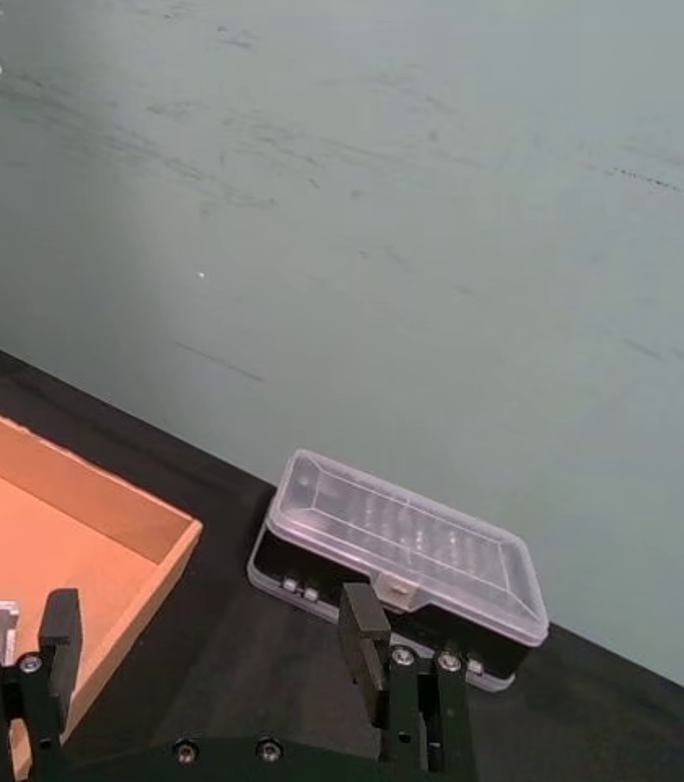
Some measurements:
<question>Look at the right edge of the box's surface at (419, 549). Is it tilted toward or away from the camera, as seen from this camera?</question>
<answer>away</answer>
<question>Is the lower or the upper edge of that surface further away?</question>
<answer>upper</answer>
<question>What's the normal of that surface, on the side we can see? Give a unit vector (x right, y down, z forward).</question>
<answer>(0.39, -0.82, -0.41)</answer>
